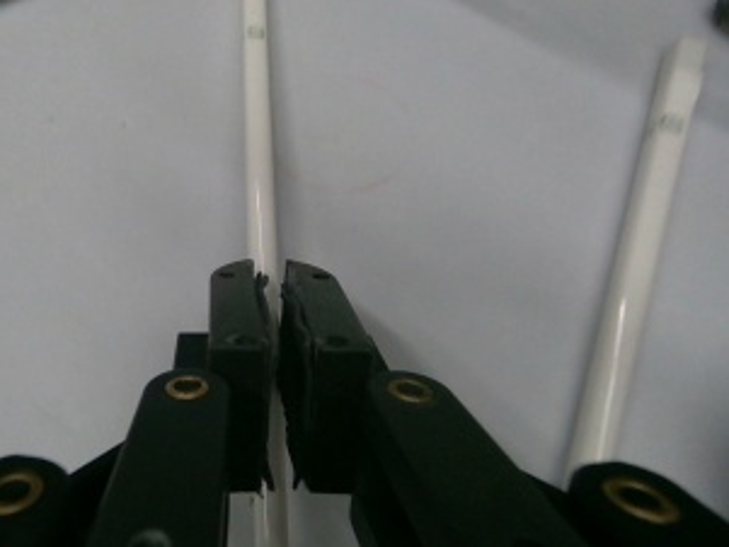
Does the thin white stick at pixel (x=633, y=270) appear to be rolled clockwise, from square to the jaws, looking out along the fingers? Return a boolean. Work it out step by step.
Ends: upper (x=688, y=39); lower (x=584, y=480)
Axis, lower to upper (right, down, forward): (0.35, -0.83, 0.43)
Fingers: (-0.26, -0.32, 0.91)
Result: true
